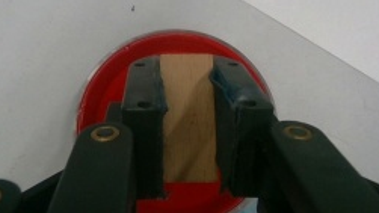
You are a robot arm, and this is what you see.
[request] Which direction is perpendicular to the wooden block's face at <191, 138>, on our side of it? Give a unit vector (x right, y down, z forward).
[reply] x=0.12, y=0.02, z=-0.99
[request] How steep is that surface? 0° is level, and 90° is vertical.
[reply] 12 degrees.
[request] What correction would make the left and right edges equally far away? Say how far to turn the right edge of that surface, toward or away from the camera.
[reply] Turn it 7 degrees toward the camera.
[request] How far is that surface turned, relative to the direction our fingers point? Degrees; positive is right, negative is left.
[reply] 3
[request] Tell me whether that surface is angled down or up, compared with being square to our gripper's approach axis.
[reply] Up.
